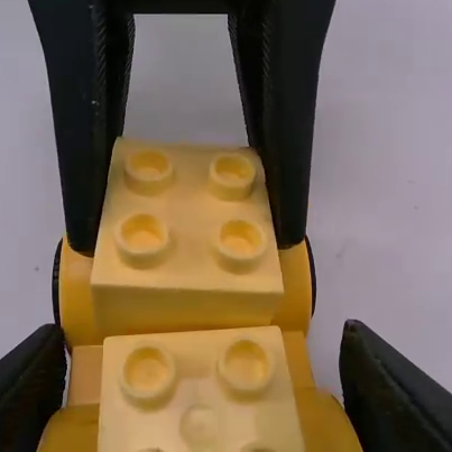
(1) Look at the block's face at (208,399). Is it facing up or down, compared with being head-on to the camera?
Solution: up
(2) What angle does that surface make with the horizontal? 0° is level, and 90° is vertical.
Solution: 2 degrees
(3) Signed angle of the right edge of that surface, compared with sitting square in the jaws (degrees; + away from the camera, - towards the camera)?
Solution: 3
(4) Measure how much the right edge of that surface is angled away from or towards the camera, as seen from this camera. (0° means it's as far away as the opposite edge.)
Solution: 3 degrees away from the camera
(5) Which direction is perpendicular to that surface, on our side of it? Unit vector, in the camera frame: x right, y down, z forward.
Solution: [0.09, -0.56, -0.82]
